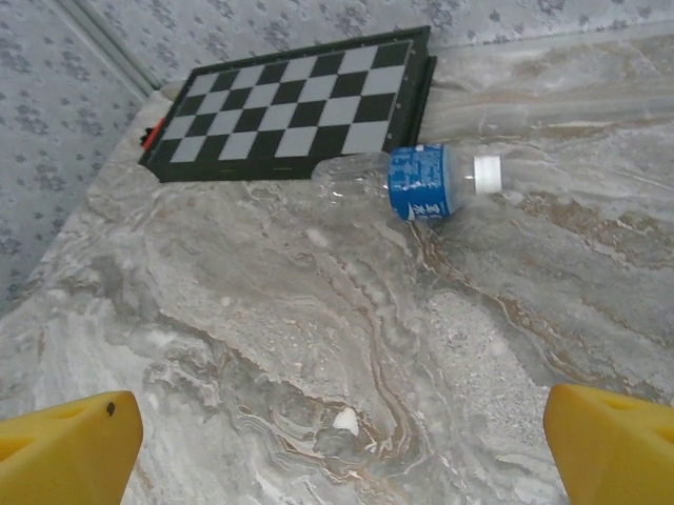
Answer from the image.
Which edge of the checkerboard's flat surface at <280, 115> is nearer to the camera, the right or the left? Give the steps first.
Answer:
Normal (right, down, forward): x=-0.37, y=-0.47, z=-0.80
Result: right
